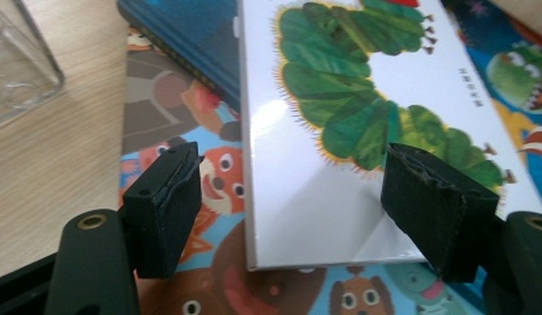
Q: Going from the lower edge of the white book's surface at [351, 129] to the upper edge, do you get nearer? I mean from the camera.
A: Nope.
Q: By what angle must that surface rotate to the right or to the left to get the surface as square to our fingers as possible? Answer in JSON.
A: {"turn": "left", "degrees": 14}
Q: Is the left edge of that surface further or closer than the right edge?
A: Closer.
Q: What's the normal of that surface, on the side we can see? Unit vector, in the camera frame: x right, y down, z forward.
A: [0.21, -0.41, -0.89]
